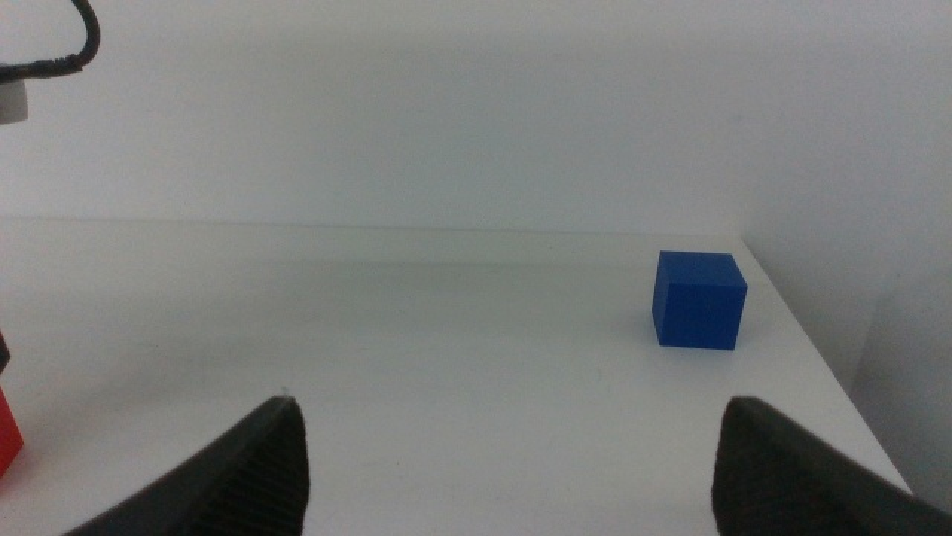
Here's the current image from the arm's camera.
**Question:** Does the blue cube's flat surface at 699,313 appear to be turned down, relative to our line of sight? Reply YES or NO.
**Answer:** YES

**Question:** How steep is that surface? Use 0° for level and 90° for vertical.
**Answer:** 85°

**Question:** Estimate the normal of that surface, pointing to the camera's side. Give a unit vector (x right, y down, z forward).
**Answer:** (-0.13, 0.51, -0.85)

